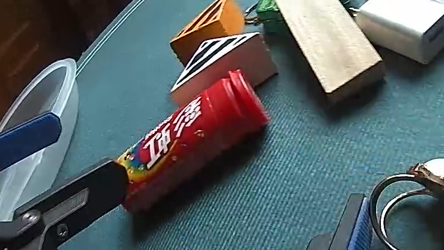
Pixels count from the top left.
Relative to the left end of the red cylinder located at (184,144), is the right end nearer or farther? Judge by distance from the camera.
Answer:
Nearer
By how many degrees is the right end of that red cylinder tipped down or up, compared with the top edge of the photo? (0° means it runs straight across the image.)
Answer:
38° up
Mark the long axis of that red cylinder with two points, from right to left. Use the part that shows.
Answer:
(255,92) and (118,198)
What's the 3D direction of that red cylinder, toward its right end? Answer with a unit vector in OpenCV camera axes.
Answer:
[0.81, -0.56, -0.17]
